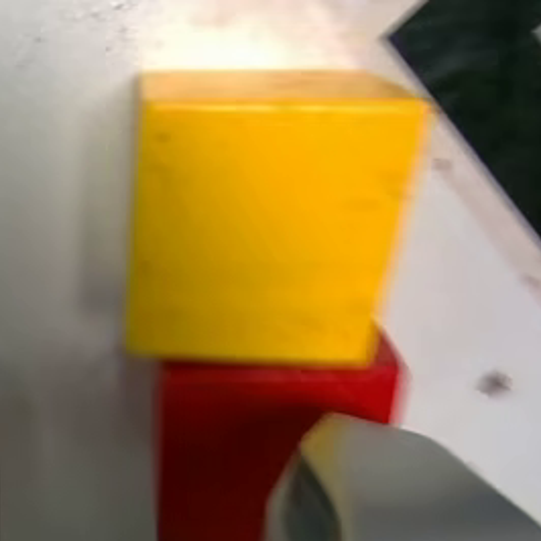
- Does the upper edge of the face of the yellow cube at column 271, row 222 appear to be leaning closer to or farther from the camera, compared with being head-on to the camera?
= Closer.
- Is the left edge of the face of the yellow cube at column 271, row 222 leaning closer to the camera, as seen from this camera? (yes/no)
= Yes.
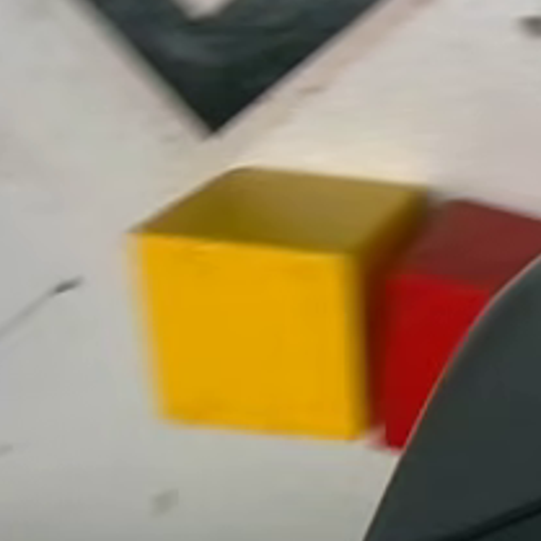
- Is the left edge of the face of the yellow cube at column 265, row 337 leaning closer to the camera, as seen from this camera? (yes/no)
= No.
